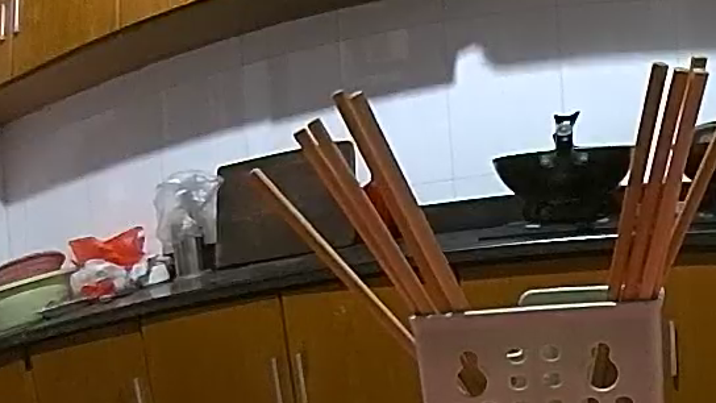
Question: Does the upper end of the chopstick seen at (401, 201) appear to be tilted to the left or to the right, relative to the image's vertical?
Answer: to the left

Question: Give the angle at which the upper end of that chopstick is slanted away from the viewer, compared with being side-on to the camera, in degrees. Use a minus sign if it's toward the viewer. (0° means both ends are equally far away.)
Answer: -18

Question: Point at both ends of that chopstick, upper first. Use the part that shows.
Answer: (345, 90) and (459, 314)

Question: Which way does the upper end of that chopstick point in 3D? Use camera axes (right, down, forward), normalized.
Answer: x=-0.47, y=-0.84, z=-0.28

